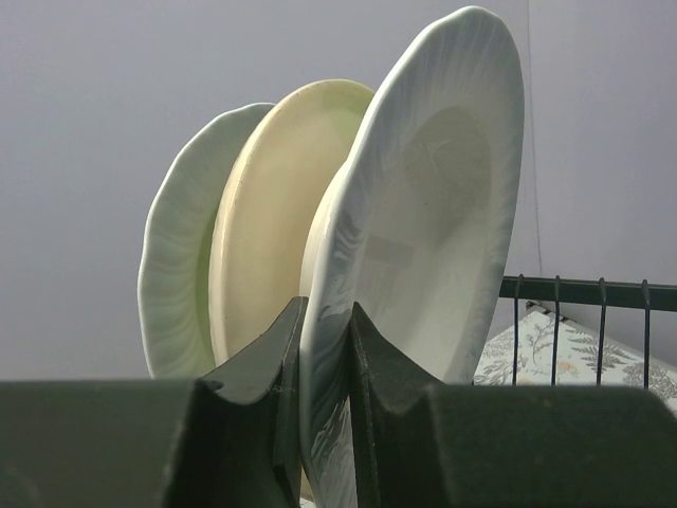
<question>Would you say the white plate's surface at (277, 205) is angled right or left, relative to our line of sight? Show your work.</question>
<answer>Normal (right, down, forward): x=0.85, y=-0.07, z=-0.53
Result: right</answer>
